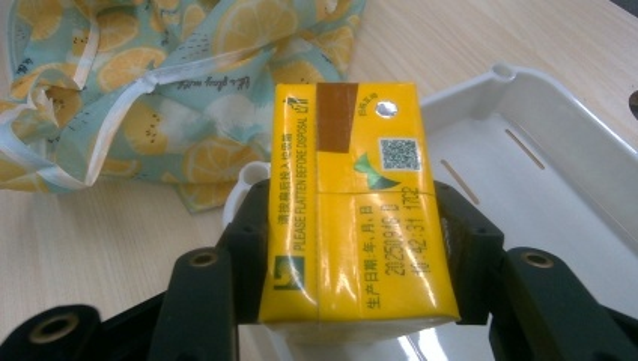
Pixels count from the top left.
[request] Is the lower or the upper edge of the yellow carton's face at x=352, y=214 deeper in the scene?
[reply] The upper edge
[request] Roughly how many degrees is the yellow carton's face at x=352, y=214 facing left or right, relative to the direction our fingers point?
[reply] Left by 4 deg
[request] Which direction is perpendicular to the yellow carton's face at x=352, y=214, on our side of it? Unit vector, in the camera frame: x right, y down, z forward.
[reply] x=-0.04, y=-0.41, z=-0.91
